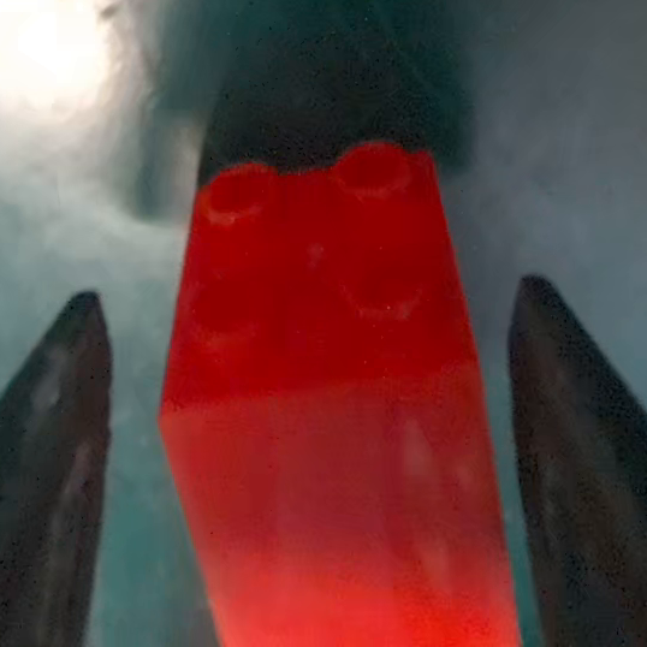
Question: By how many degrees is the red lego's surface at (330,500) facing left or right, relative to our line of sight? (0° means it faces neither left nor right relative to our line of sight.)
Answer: 3° right

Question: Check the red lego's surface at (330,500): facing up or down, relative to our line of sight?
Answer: Down

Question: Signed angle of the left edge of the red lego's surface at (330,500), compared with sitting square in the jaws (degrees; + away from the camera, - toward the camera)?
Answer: 1

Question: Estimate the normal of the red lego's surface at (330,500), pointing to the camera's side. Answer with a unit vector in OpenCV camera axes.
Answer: (0.03, 0.63, -0.77)

